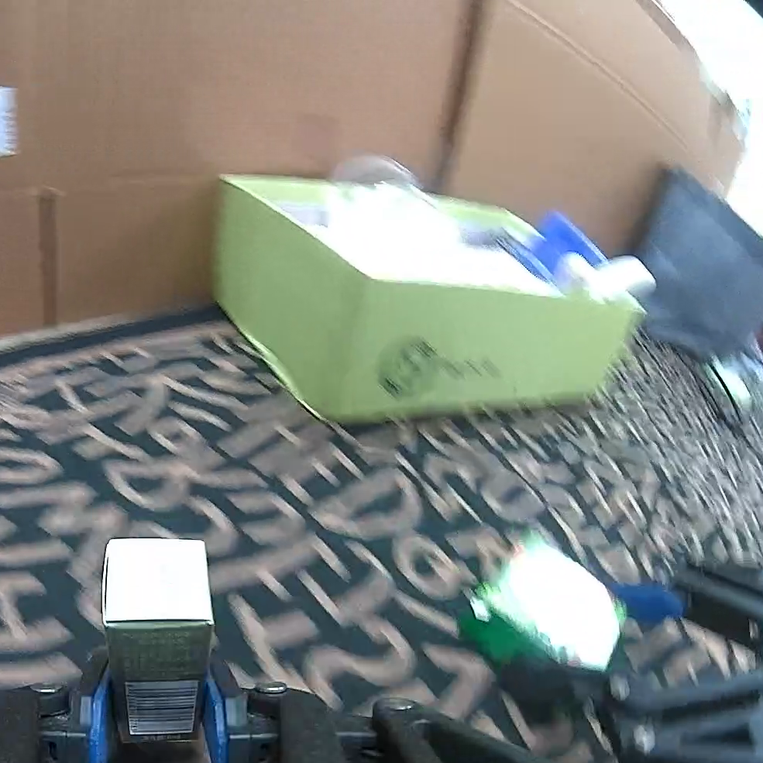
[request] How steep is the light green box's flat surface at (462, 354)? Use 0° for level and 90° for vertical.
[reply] 86 deg
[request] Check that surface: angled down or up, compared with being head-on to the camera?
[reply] Down
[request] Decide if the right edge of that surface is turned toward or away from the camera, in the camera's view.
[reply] Away
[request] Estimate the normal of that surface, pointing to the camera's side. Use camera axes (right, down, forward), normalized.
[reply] [0.52, 0.59, -0.62]
